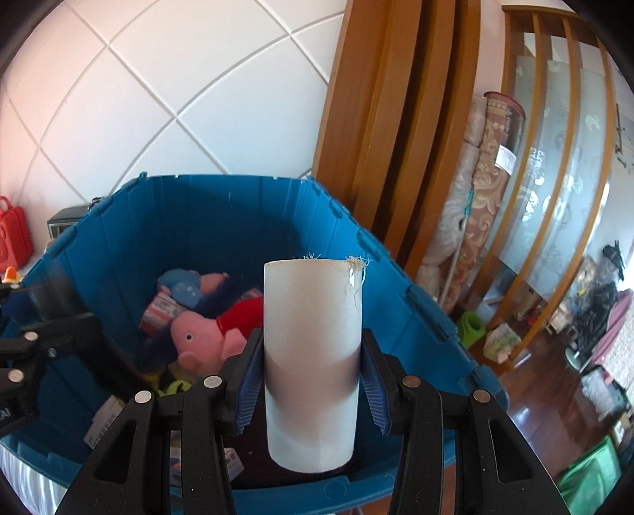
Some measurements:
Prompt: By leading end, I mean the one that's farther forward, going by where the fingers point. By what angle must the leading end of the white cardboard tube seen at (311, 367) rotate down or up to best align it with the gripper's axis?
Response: turn it 70 degrees down

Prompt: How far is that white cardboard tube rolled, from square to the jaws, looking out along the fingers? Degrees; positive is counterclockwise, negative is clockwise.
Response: -1

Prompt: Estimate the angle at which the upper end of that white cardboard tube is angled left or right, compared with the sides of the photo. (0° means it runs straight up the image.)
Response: 2 degrees right

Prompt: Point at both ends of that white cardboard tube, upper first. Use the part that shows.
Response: (314, 259) and (308, 472)

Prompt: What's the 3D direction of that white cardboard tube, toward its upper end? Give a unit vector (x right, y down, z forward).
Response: x=0.02, y=-0.99, z=0.14

